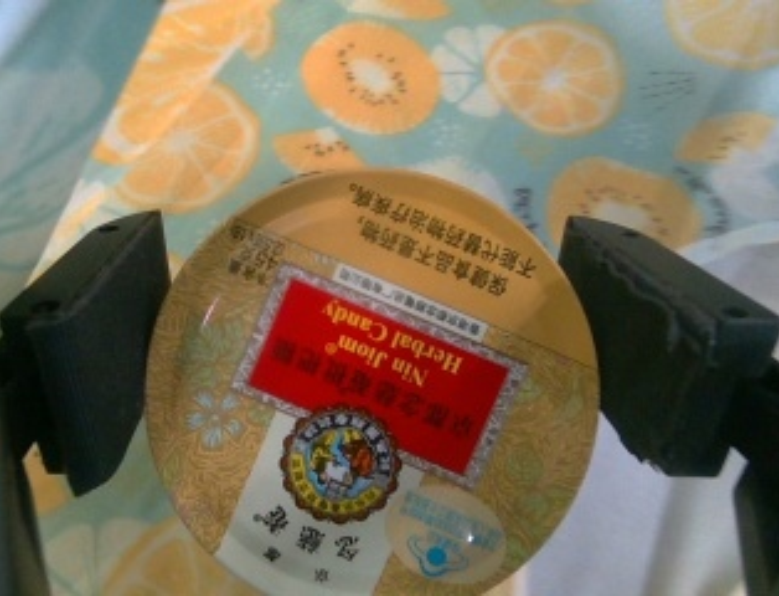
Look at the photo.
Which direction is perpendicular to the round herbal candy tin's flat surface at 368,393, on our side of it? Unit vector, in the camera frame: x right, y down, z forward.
(0.11, -0.02, -0.99)
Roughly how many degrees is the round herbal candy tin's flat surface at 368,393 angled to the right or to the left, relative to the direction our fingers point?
to the left by 1 degree
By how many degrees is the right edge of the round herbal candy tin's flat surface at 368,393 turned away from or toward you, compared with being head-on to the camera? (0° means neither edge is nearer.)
away from me by 4 degrees
